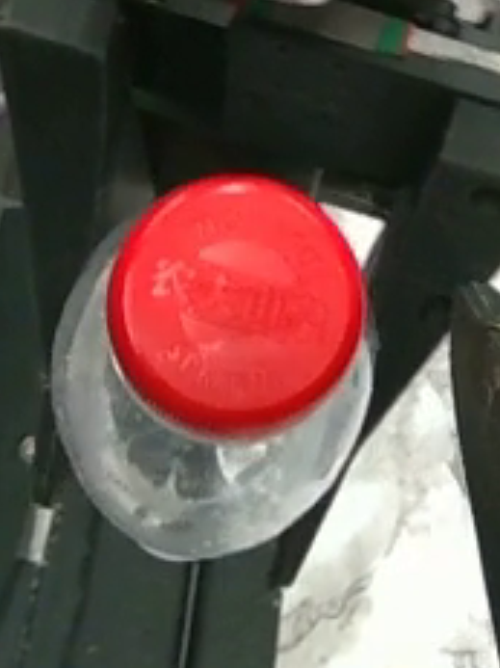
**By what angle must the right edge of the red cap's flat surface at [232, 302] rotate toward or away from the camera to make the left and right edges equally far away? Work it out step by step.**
Normal (right, down, forward): x=0.01, y=-0.17, z=-0.99
Result: 0 degrees

